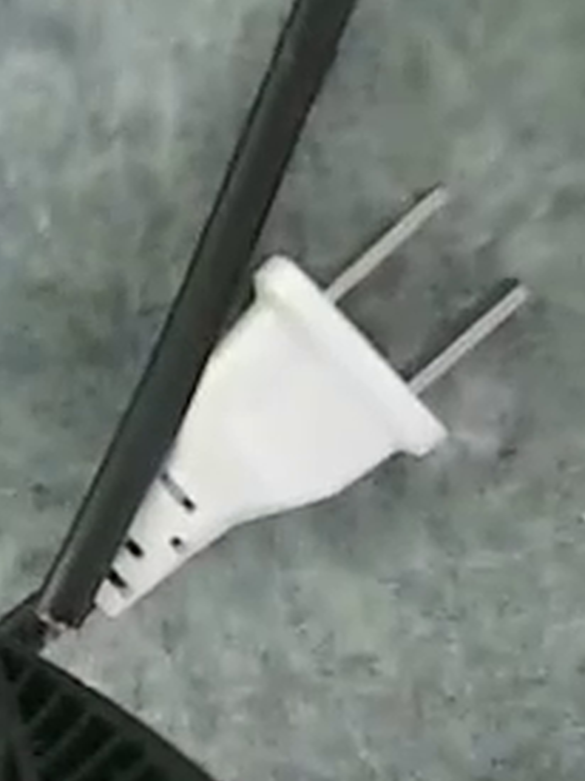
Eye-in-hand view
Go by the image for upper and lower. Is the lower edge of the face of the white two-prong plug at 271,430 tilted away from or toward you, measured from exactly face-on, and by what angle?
Away from me by 14°

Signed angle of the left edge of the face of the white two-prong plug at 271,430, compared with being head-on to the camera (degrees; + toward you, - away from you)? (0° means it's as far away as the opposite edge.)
-3

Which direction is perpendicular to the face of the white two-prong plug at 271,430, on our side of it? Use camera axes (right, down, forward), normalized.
[-0.04, 0.21, -0.98]

